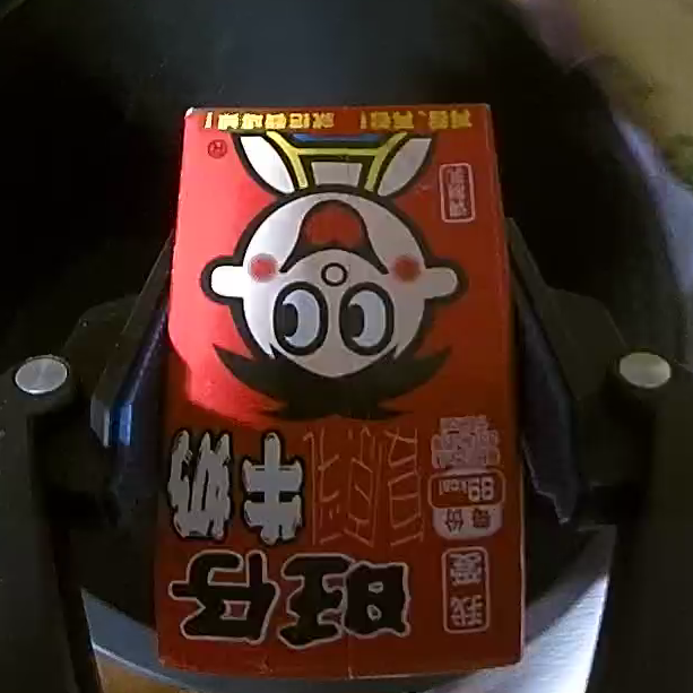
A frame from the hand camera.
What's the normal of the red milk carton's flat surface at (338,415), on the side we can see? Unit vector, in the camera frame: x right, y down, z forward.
[0.01, -0.12, -0.99]
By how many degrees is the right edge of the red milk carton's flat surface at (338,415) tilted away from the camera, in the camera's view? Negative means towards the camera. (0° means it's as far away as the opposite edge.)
0
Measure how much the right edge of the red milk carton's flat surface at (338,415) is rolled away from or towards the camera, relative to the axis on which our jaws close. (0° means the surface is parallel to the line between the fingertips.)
Towards by 1 degree
